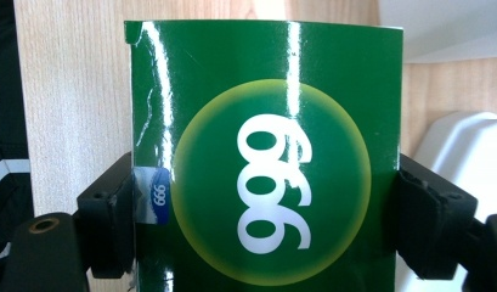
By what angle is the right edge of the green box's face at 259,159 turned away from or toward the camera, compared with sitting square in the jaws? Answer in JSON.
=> {"direction": "away", "degrees": 3}
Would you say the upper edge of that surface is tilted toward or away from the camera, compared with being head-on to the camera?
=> toward
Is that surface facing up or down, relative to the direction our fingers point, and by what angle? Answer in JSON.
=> {"direction": "up", "degrees": 12}
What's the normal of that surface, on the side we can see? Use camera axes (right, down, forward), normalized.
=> x=0.09, y=0.11, z=-0.99
